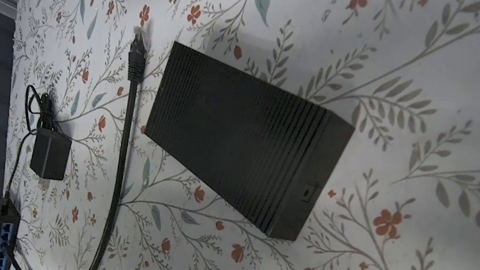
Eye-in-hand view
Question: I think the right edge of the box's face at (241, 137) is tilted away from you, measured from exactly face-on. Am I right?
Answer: No.

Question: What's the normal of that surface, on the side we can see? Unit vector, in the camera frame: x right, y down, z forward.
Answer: [-0.64, -0.25, -0.72]

